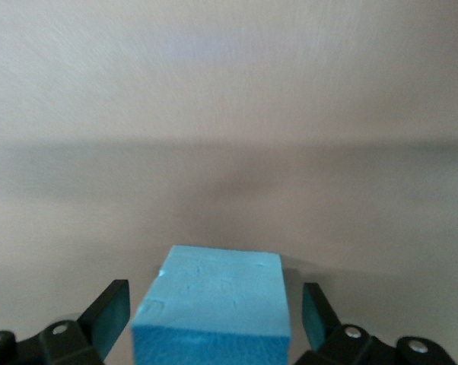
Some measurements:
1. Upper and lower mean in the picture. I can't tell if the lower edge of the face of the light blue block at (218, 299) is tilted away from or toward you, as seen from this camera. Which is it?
toward me
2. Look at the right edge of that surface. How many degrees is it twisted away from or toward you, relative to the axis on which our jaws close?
5 degrees away from me
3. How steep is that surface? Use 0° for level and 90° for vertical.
85 degrees
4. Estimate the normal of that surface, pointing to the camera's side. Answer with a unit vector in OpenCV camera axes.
x=0.06, y=-0.94, z=-0.34
